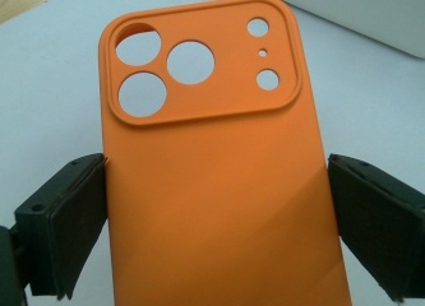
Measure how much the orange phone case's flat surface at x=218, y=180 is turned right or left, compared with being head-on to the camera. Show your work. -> Normal (right, down, forward): (0.05, -0.12, -0.99)
Result: 4° right
